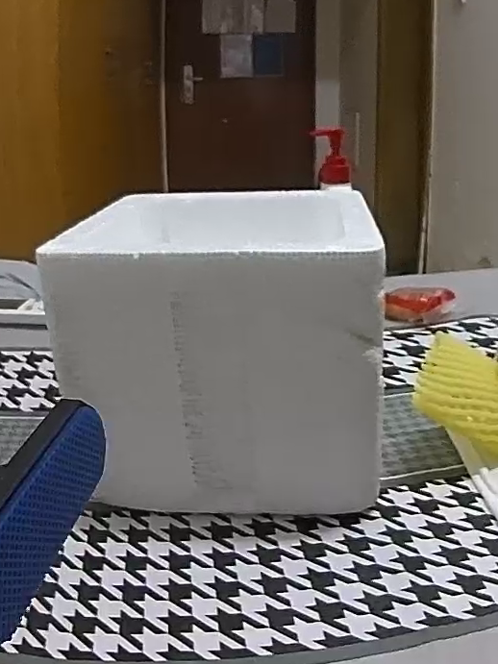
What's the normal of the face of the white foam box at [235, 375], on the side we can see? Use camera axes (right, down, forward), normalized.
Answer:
(-0.11, 0.38, -0.92)
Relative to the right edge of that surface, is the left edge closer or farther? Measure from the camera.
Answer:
farther
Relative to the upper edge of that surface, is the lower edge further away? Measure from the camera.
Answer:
yes
